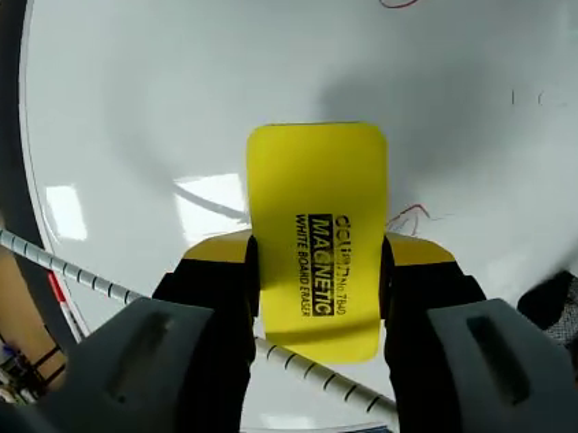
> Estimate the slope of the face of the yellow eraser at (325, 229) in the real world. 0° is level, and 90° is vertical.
5°.
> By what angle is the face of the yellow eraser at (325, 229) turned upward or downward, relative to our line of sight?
Downward by 17°.
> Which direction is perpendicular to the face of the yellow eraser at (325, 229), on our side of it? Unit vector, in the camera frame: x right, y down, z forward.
[-0.12, 0.24, -0.96]
